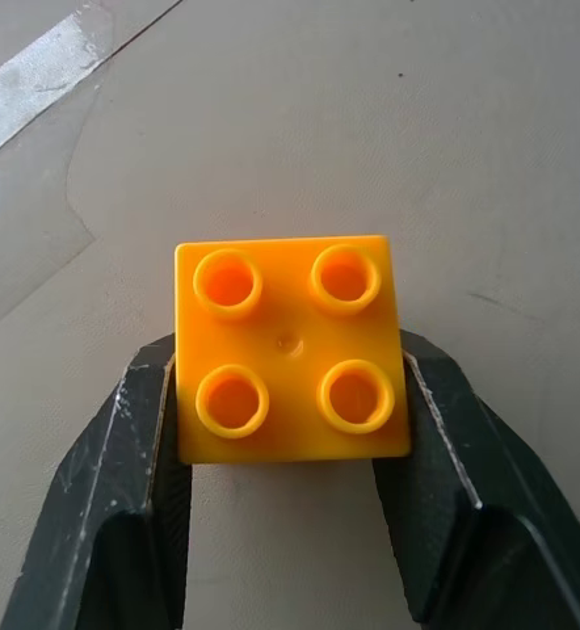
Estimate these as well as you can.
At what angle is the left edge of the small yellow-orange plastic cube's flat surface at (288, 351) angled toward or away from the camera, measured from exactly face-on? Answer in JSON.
{"direction": "toward", "degrees": 4}
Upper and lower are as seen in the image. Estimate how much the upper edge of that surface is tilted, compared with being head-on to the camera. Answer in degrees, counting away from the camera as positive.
13
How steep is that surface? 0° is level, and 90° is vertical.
5°
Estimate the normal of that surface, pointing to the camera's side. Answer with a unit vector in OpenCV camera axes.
x=0.06, y=-0.29, z=-0.96
